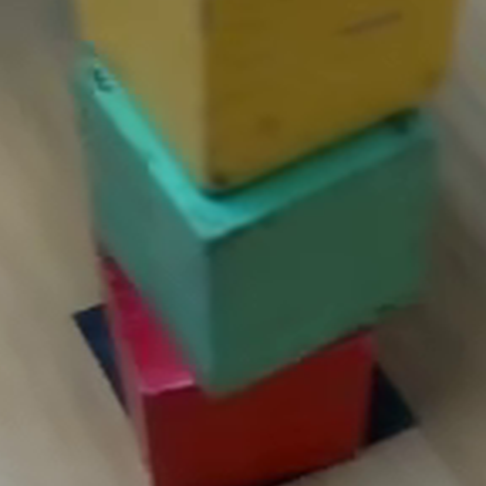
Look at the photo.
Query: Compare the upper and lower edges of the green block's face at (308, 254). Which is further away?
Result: Lower.
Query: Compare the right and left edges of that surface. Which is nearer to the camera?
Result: Left.
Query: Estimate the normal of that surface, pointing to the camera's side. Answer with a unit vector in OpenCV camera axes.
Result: [0.49, 0.63, -0.61]
